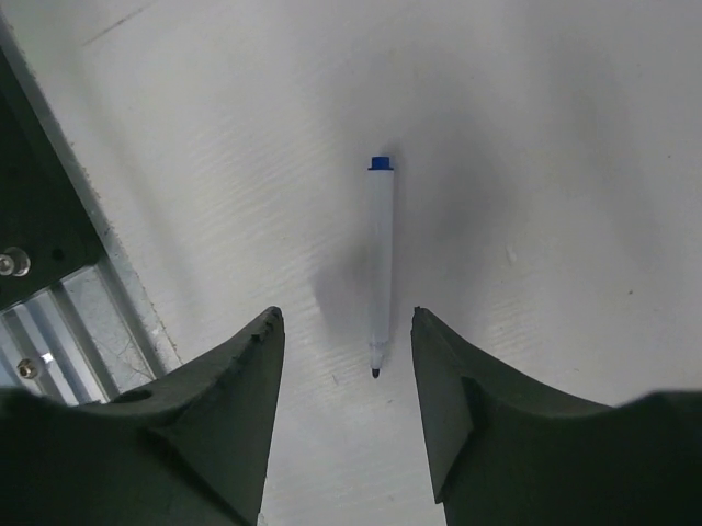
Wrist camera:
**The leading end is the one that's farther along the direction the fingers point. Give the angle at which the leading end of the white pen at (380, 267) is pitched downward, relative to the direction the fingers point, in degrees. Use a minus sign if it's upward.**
-50

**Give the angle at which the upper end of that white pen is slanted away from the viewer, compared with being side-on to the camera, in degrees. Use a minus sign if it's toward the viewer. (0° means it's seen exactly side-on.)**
-11

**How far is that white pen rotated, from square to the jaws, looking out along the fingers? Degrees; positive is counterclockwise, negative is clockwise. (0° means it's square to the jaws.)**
0

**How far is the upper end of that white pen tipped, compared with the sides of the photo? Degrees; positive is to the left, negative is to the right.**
-1

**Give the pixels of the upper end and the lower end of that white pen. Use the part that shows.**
(382, 157) and (379, 377)

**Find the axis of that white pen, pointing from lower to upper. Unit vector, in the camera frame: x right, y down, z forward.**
[0.00, -0.99, -0.17]

